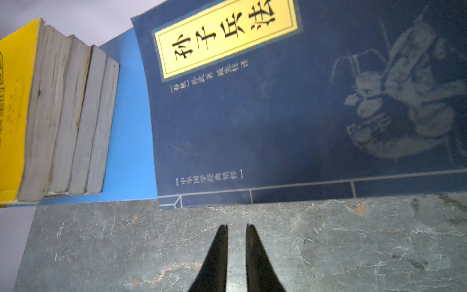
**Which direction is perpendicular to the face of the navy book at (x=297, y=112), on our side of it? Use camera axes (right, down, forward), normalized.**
[-0.34, -0.04, -0.94]

